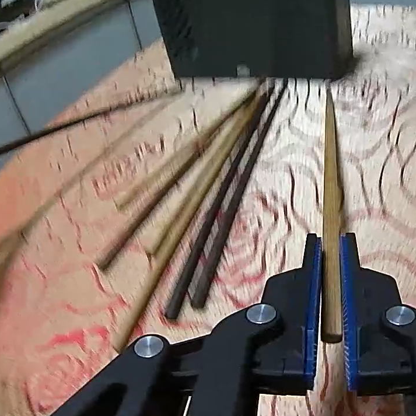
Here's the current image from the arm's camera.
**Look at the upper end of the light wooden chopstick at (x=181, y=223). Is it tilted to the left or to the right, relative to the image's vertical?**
Right

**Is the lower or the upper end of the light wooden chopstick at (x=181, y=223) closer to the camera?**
Lower

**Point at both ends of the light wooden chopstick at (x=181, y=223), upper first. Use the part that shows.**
(x=254, y=97) and (x=119, y=352)

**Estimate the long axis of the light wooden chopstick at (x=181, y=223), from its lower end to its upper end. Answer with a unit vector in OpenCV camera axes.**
(0.38, -0.72, 0.58)

